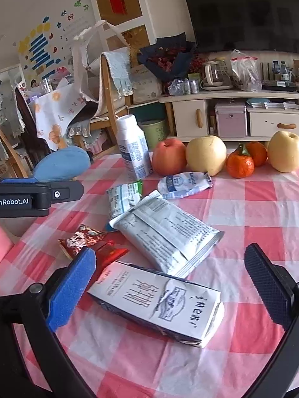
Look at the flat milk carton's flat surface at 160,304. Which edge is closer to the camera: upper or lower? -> lower
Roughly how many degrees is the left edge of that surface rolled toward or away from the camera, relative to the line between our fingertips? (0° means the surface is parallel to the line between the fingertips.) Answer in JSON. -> {"direction": "away", "degrees": 8}
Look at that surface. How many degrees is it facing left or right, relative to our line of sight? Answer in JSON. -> {"direction": "left", "degrees": 11}
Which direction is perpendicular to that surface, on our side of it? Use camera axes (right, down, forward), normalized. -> (-0.19, -0.84, -0.51)
